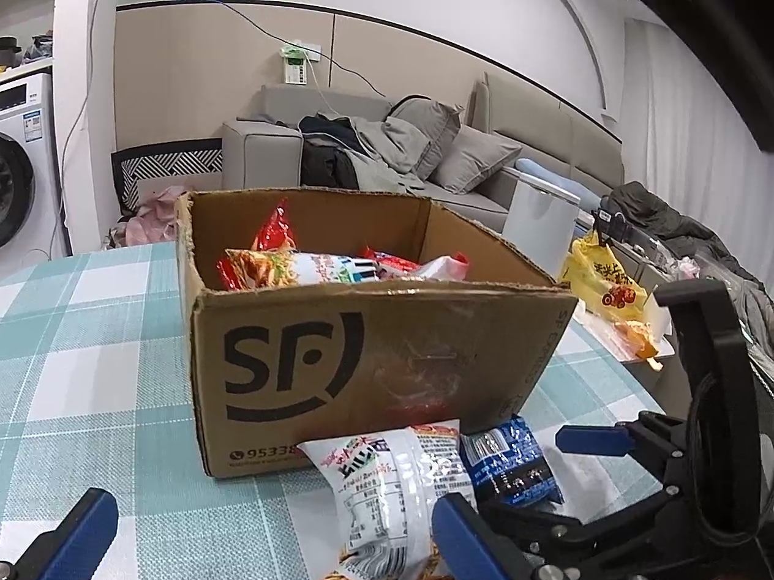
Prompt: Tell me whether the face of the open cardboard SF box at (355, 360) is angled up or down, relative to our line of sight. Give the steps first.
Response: Normal (right, down, forward): [0.42, 0.46, -0.78]
Result: down

